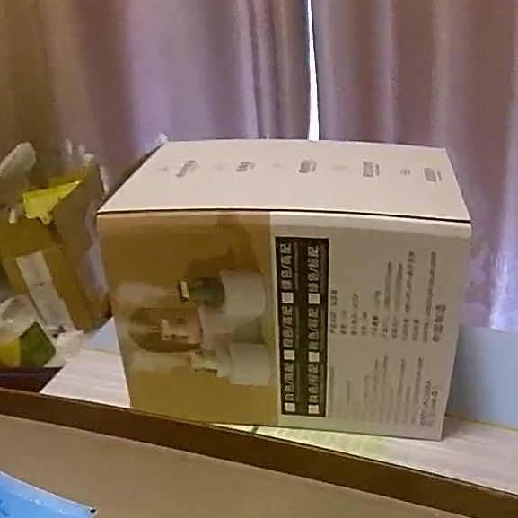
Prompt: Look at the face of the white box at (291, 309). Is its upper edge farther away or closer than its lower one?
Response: closer

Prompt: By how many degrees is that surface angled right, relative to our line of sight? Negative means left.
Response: -7

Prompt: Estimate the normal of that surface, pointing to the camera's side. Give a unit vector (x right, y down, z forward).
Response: [-0.14, 0.42, -0.90]

